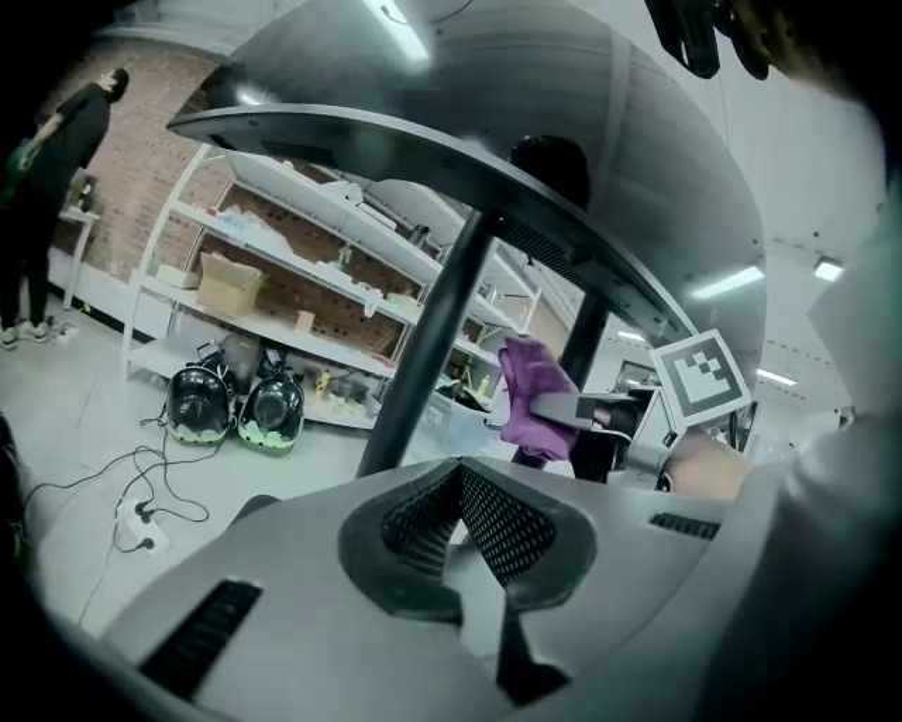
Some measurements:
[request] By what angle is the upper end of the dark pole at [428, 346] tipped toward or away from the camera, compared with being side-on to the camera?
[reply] 0°
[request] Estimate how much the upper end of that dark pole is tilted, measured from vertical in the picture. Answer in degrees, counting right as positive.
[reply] 23
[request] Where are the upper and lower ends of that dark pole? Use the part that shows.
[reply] [488, 212] and [374, 482]
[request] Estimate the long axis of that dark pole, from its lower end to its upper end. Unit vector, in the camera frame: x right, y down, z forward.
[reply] (0.39, -0.92, -0.03)
